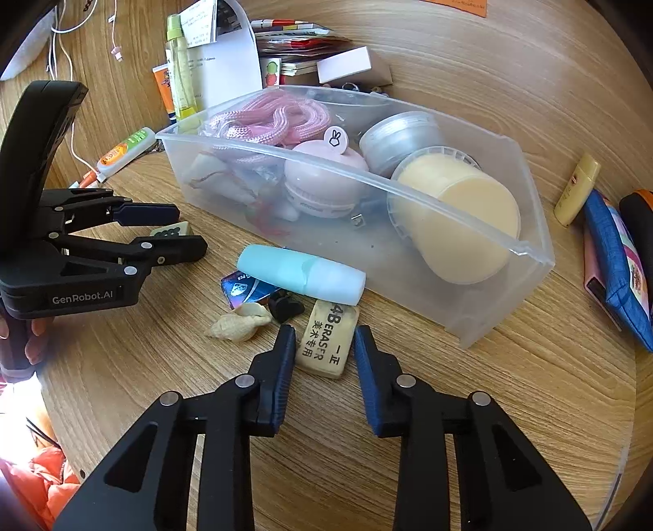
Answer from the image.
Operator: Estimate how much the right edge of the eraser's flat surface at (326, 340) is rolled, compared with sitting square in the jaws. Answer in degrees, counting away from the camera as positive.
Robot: 0
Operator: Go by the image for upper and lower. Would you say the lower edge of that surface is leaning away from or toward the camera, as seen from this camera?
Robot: Toward
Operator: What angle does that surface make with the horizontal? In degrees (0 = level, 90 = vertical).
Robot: 5°
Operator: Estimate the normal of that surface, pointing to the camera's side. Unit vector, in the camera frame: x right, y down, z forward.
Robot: [0.03, -0.56, -0.83]
